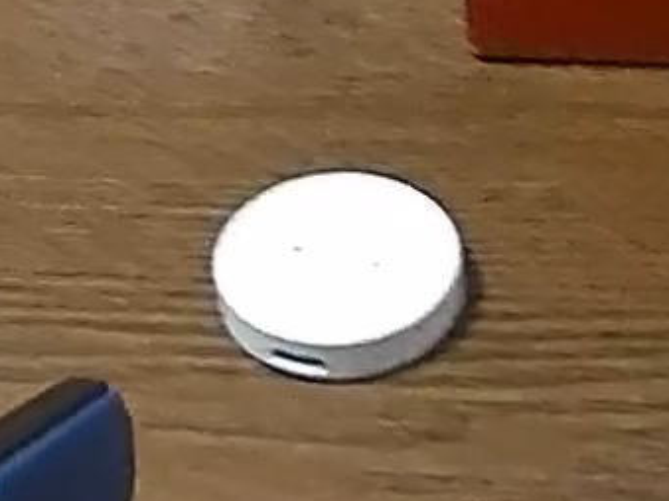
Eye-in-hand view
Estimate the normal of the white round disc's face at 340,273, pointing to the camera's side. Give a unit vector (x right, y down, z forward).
(-0.09, -0.72, -0.69)
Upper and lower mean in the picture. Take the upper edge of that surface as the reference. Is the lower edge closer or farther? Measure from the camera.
Closer.
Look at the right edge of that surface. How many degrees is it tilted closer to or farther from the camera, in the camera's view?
7° closer.
